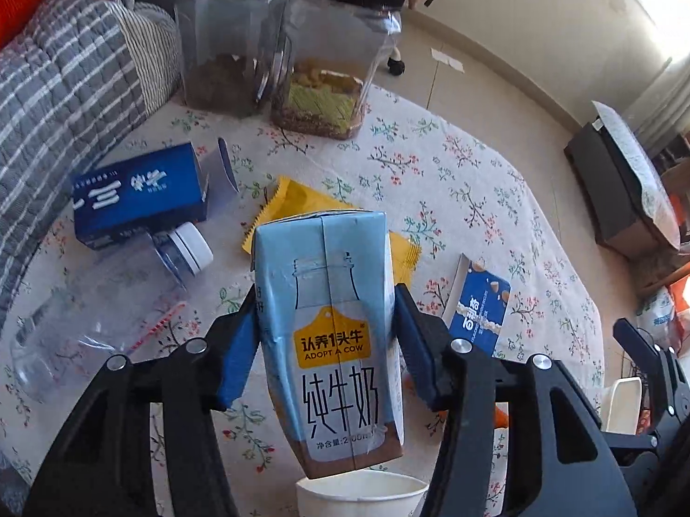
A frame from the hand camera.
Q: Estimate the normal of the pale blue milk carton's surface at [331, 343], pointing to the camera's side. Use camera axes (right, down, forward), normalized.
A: [0.20, 0.05, -0.98]
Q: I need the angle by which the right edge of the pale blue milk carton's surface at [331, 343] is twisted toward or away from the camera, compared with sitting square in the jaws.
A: Away from the camera by 8°.
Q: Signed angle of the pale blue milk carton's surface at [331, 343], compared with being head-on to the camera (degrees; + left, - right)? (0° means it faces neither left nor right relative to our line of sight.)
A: -9
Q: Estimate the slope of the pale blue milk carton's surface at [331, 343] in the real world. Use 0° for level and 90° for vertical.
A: 24°.
